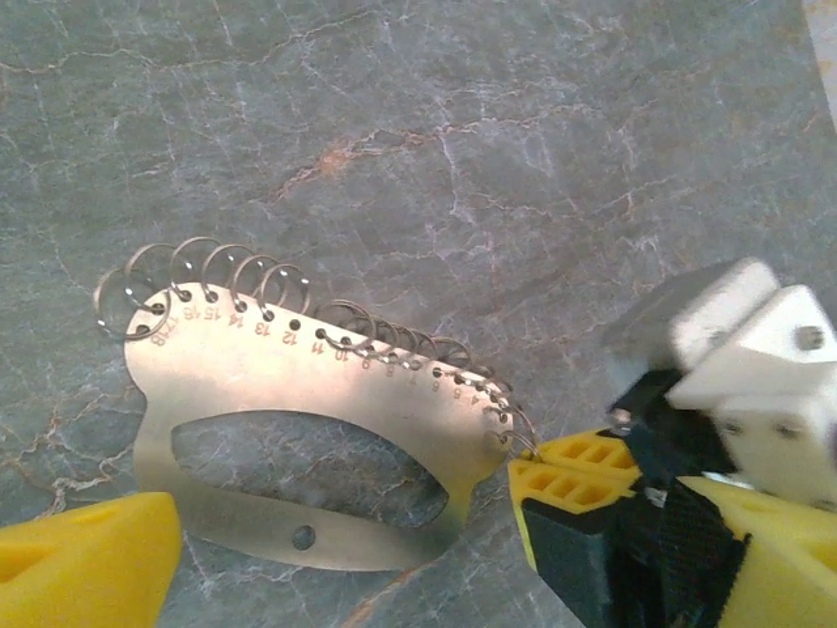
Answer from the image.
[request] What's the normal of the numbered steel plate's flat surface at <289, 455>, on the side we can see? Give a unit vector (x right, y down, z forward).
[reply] x=0.51, y=-0.18, z=-0.84
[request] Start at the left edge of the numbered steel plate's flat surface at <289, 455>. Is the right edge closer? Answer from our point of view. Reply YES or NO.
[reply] NO
